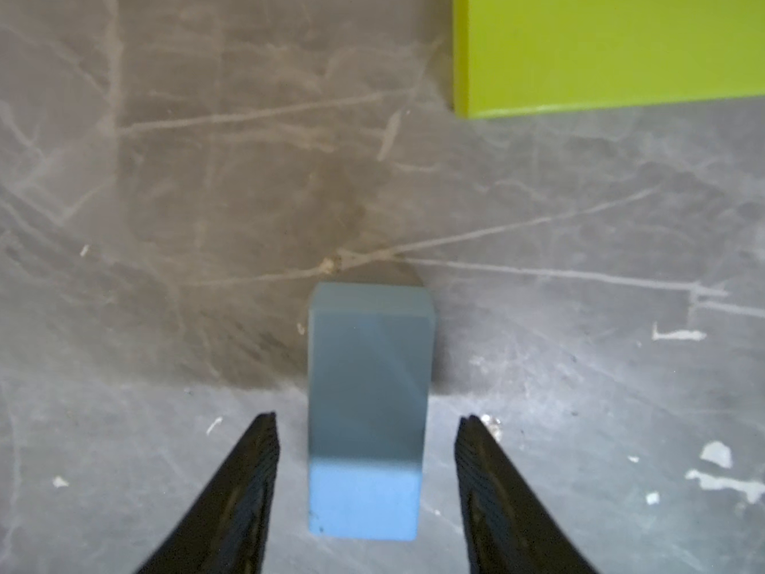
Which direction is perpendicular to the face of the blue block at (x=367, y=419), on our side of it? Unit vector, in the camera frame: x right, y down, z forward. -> [0.05, 0.33, -0.94]
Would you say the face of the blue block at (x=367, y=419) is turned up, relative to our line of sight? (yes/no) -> no
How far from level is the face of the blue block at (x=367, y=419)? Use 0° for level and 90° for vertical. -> 4 deg
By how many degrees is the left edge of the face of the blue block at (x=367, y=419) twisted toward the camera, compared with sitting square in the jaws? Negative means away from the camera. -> 0
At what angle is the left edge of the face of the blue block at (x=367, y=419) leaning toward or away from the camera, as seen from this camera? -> 1 deg toward the camera
